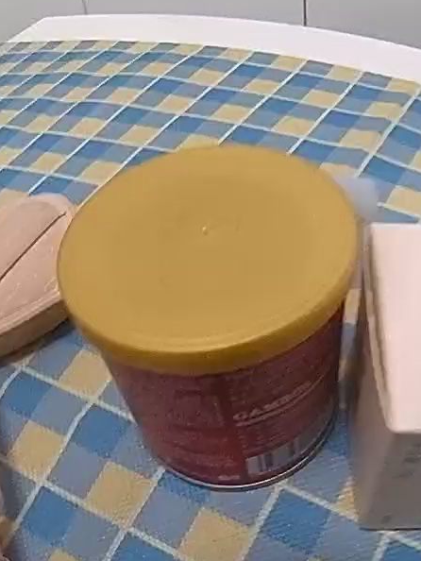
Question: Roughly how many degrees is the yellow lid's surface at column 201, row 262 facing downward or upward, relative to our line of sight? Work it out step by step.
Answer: Normal (right, down, forward): (-0.16, -0.63, -0.76)
Result: Up by 41°.

